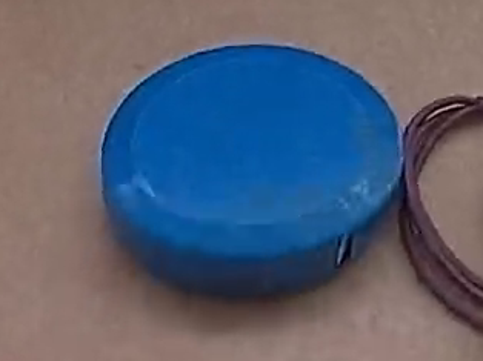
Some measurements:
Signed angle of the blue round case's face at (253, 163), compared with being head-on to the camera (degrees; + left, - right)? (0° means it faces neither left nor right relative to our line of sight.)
-3
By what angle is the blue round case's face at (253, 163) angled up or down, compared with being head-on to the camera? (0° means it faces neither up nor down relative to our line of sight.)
41° up
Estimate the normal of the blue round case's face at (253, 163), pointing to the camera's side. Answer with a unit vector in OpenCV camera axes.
x=0.03, y=-0.64, z=-0.77
